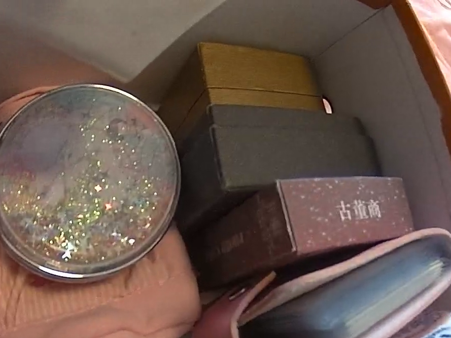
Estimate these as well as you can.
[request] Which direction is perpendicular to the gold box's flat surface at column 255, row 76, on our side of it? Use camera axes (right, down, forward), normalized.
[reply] (0.38, -0.42, -0.83)
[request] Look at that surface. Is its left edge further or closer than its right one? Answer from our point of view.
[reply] Closer.
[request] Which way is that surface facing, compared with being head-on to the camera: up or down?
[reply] Up.
